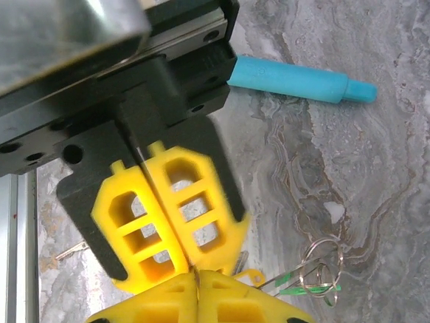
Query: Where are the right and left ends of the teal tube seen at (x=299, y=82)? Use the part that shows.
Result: (x=376, y=96) and (x=230, y=69)
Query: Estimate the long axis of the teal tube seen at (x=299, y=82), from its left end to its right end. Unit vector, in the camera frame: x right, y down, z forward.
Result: x=0.97, y=0.22, z=-0.09
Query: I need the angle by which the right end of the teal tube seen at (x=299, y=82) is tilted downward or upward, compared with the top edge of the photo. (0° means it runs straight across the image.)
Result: 10 degrees downward.
